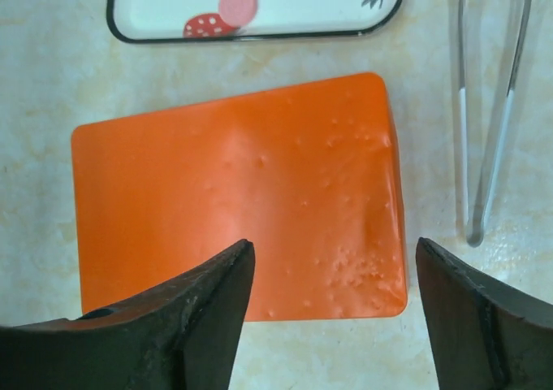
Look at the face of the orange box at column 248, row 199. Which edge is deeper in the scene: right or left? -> Left.
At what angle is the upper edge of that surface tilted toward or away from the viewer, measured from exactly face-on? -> Away by 1 deg.
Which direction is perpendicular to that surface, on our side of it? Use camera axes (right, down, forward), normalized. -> x=-0.40, y=-0.03, z=-0.92
